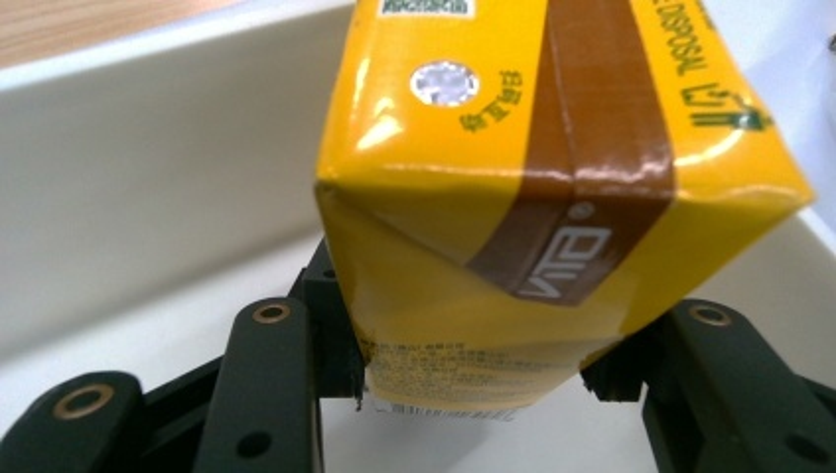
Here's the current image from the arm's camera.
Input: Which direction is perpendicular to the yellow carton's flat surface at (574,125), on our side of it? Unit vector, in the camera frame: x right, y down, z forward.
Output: [0.02, -0.43, -0.90]
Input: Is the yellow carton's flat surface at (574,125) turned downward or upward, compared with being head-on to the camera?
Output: Up.
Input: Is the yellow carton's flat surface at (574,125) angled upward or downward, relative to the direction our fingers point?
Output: Up.
